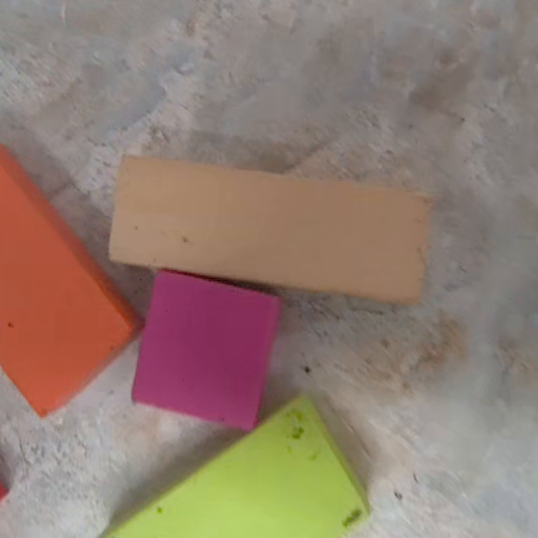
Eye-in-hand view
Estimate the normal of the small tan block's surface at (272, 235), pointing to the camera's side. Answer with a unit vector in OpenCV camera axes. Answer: x=-0.09, y=0.00, z=-1.00
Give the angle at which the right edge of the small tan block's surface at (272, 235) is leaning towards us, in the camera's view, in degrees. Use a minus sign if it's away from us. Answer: 5
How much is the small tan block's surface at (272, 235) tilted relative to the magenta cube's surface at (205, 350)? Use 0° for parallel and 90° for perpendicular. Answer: 0 degrees
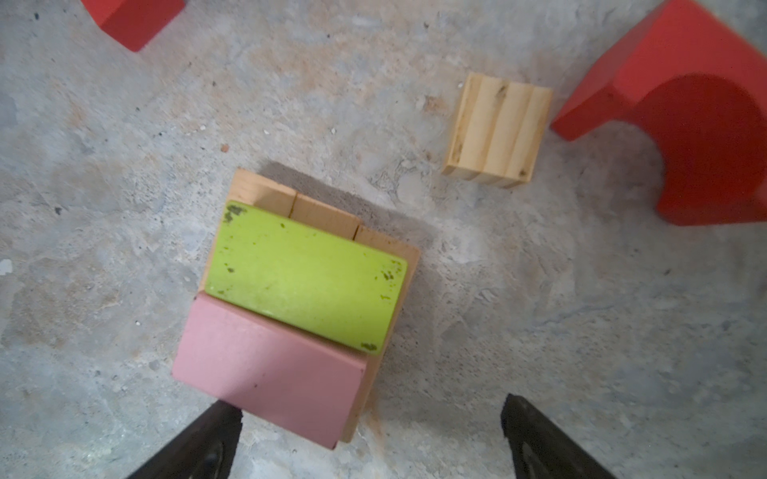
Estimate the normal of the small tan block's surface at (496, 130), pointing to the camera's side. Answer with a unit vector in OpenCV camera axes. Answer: x=-0.03, y=-0.01, z=-1.00
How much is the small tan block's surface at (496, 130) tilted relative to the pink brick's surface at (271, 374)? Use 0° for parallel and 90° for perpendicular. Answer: 2 degrees
